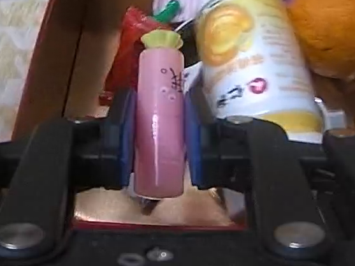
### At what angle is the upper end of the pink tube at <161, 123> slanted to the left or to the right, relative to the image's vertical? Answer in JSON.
{"direction": "right", "degrees": 4}

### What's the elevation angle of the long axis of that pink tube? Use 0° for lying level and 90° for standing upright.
2 degrees

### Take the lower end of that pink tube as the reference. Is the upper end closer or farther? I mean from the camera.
farther

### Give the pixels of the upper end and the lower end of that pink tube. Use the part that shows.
<166, 47> and <155, 198>

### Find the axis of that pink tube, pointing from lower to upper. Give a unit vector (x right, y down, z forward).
[0.04, -0.92, 0.39]

